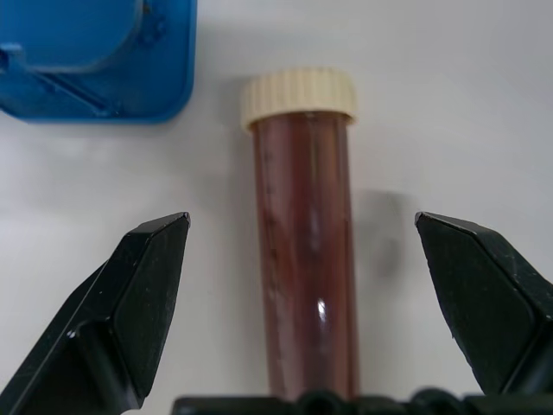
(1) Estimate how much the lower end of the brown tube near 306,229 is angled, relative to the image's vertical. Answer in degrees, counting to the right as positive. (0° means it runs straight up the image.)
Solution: 3
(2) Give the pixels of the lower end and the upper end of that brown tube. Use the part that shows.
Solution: 315,399 and 297,68
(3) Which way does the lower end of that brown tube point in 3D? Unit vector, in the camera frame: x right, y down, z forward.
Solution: (0.05, 1.00, -0.01)
